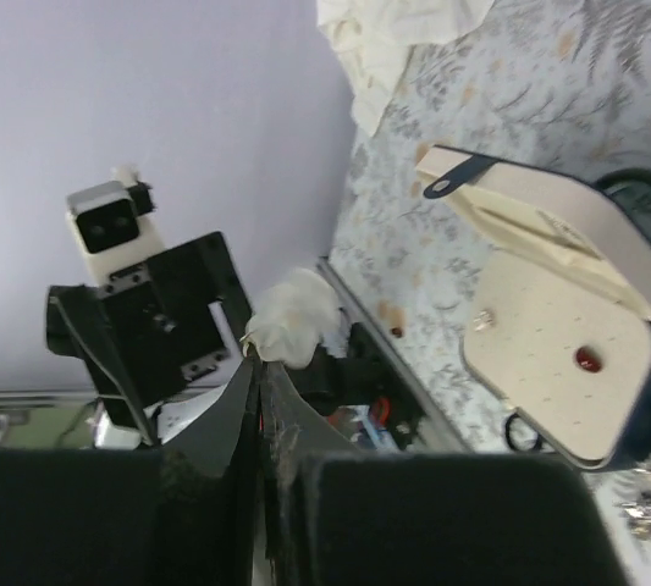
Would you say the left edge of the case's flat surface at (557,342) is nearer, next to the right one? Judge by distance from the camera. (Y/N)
N
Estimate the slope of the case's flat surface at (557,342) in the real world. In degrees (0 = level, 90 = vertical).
1 degree
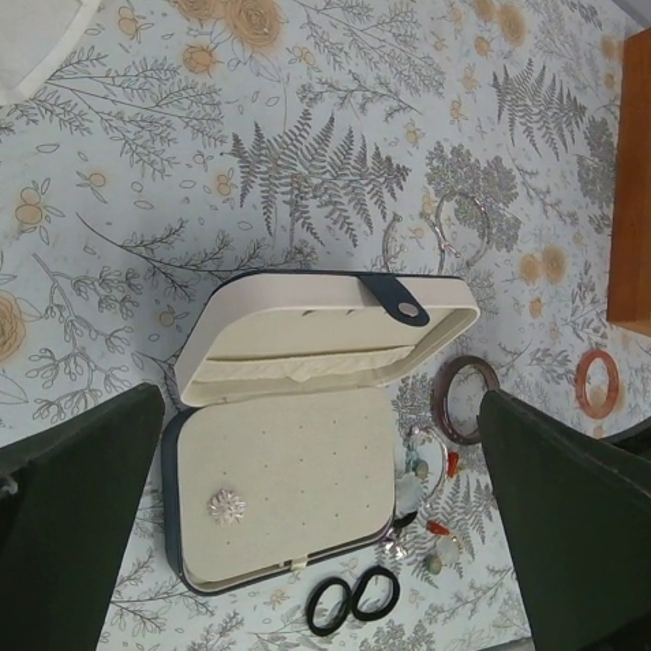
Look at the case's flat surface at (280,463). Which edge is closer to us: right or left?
The left edge
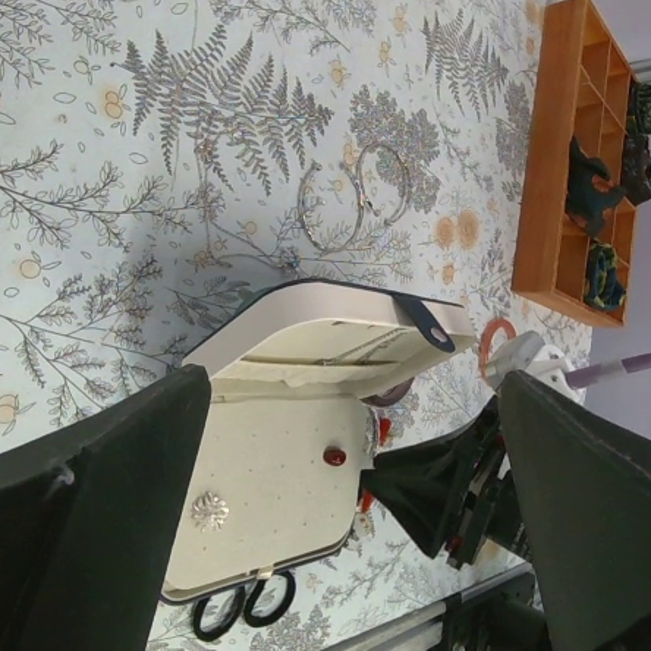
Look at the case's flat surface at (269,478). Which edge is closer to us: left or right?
The left edge
